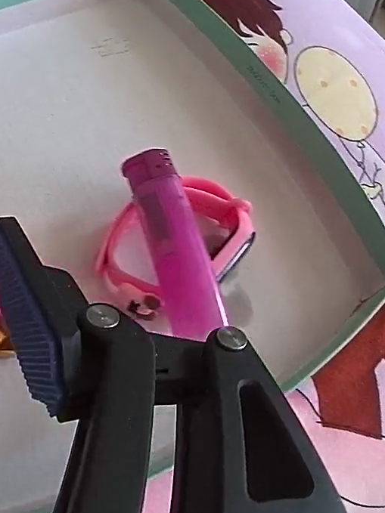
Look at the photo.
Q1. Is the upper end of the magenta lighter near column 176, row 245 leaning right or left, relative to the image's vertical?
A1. Left.

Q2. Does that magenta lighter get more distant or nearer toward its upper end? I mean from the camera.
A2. More distant.

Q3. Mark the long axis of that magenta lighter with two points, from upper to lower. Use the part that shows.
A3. column 143, row 151 and column 201, row 341

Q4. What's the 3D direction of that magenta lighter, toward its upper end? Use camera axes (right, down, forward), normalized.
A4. [-0.33, -0.87, 0.36]

